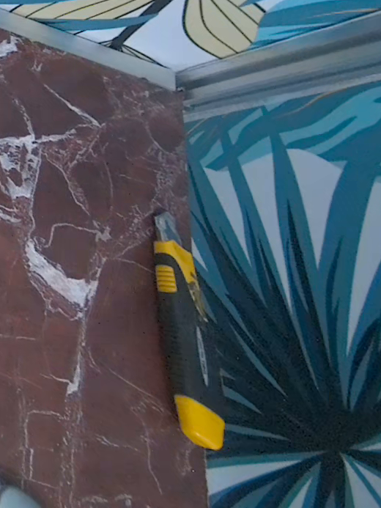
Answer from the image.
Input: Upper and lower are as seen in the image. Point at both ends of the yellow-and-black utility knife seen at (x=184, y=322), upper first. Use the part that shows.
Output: (x=163, y=212) and (x=207, y=448)
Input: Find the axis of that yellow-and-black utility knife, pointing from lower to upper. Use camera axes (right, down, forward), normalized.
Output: [-0.06, -0.98, 0.17]
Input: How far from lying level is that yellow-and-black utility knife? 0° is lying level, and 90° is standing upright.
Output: 4°
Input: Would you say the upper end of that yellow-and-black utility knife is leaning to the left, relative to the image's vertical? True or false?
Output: true
